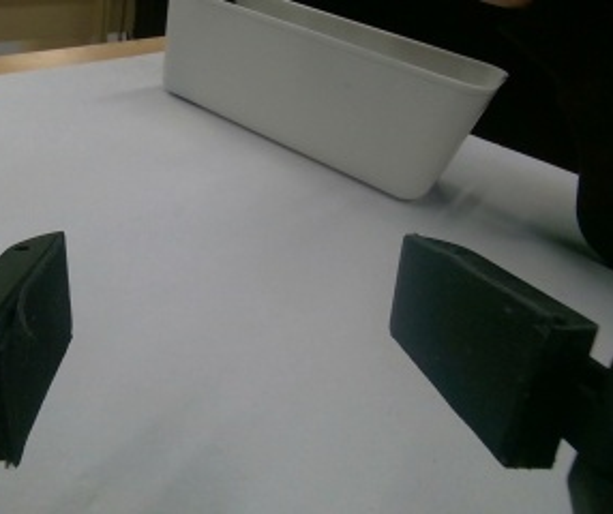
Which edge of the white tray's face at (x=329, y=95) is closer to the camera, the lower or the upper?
the upper edge
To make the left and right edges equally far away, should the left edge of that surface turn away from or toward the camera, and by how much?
turn it 23° toward the camera
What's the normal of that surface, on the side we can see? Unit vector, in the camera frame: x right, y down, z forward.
x=-0.42, y=0.44, z=-0.79
